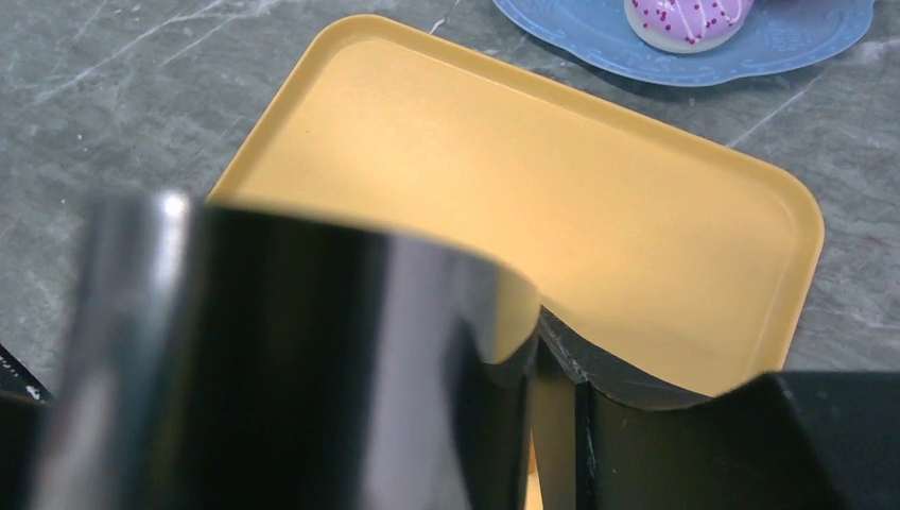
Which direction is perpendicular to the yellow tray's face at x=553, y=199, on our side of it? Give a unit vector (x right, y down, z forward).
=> (-0.10, -0.26, -0.96)
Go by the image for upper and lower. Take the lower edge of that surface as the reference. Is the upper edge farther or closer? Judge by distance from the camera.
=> farther
